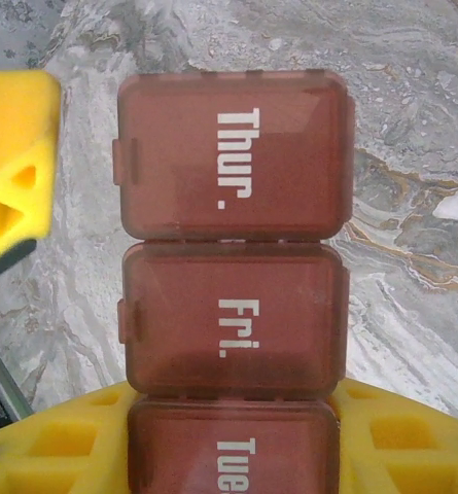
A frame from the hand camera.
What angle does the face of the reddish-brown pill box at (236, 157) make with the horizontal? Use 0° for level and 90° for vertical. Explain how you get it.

Normal (right, down, forward): x=-0.07, y=0.12, z=-0.99
Up: x=-0.55, y=-0.23, z=-0.80
Result: 36 degrees

